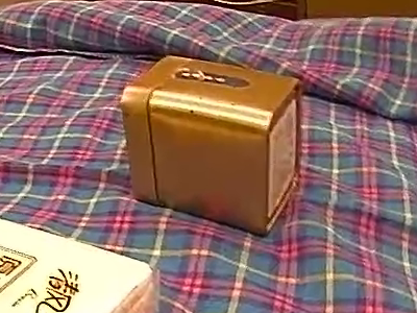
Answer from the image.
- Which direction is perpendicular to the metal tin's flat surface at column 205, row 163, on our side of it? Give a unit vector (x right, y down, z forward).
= x=-0.36, y=0.42, z=-0.83
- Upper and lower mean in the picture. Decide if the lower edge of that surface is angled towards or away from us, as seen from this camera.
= away from us
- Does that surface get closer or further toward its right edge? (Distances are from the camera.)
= closer
